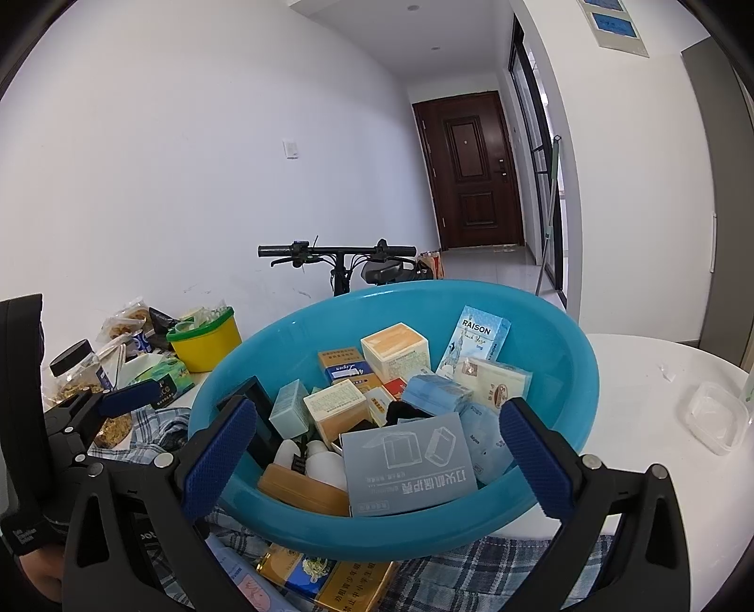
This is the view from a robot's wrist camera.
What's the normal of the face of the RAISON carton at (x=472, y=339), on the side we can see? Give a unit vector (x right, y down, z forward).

[-0.77, -0.31, -0.56]

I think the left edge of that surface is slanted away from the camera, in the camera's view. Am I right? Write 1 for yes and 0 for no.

1

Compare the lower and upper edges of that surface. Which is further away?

The upper edge

